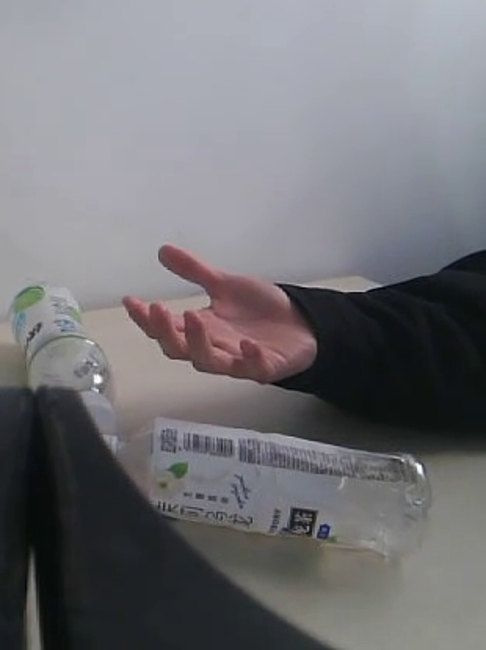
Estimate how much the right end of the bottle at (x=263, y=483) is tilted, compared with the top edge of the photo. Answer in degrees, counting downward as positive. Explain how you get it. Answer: Ends: right (x=429, y=517); left (x=116, y=454)
Result: 11
